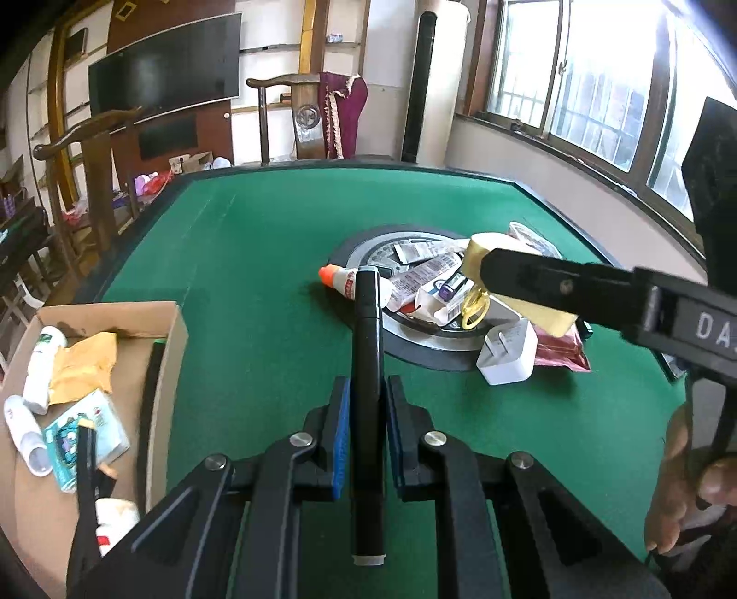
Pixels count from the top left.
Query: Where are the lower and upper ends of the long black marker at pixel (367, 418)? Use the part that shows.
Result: (367, 566) and (367, 266)
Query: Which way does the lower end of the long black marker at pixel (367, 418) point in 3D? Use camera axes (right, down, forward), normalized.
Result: [0.00, 0.85, -0.52]
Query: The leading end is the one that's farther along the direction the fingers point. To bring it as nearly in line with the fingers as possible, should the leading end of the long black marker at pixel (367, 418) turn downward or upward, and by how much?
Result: Turn it down by 45°
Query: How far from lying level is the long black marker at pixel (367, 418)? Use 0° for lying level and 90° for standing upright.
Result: 16°
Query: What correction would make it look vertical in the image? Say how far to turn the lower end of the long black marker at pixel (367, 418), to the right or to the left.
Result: 0°
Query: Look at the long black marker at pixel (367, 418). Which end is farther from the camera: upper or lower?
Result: Upper
